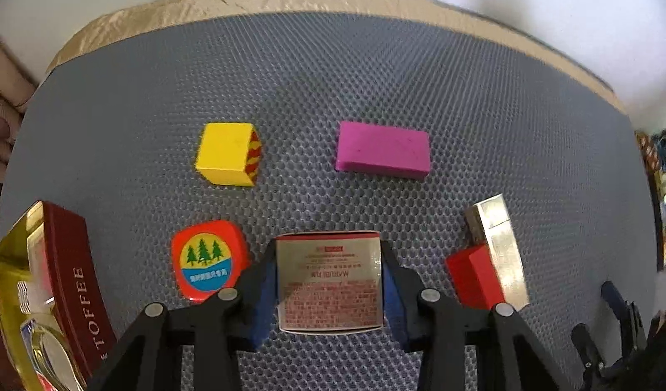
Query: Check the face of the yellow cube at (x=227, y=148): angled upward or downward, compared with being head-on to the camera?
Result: Up
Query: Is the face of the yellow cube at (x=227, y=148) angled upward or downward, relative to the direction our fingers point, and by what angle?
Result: 35 degrees up
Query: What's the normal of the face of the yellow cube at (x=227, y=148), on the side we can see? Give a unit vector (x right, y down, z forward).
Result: (0.07, -0.27, -0.96)
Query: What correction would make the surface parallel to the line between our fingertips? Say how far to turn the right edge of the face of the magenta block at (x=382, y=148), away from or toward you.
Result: Turn it 1 degree toward me
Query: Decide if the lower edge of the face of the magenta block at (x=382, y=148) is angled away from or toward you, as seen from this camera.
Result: Toward
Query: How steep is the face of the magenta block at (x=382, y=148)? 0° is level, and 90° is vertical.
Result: 3 degrees
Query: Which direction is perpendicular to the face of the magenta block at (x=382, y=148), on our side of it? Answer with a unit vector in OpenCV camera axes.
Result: (0.05, -0.30, -0.95)
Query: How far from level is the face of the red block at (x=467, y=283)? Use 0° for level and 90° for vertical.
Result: 74 degrees
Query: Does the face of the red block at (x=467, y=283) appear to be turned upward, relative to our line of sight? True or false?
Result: False
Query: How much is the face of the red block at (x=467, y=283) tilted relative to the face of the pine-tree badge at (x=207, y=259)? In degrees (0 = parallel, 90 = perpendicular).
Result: 75 degrees
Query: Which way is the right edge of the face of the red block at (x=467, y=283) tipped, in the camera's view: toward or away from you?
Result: Toward
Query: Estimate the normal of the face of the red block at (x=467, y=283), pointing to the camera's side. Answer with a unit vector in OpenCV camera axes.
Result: (-0.87, 0.28, -0.40)
